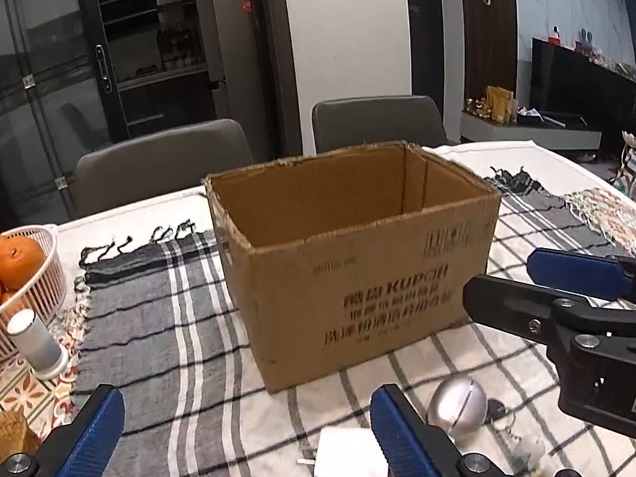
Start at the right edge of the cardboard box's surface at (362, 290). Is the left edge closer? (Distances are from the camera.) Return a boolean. true
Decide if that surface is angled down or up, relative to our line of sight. down
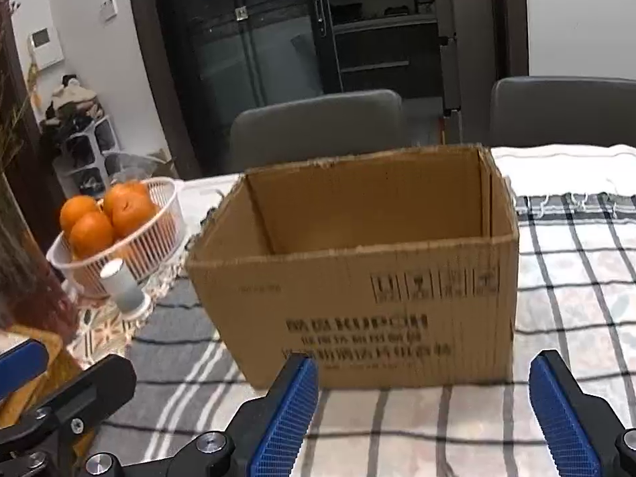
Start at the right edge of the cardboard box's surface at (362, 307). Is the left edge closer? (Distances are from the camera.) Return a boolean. false
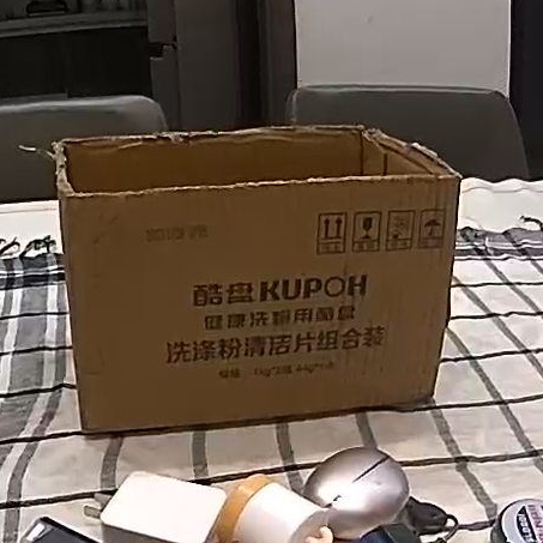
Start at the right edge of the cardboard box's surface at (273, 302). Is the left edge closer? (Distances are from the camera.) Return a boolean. true
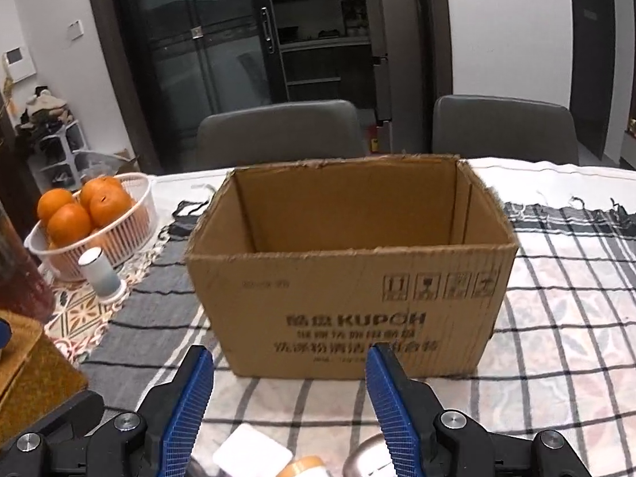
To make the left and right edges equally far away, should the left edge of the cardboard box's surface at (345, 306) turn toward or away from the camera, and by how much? turn it 2 degrees toward the camera
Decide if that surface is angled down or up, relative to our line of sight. down
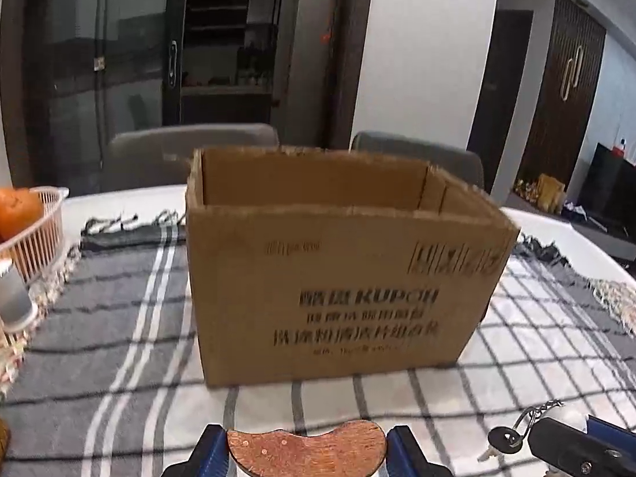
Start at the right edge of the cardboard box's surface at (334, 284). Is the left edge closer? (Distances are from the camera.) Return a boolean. true
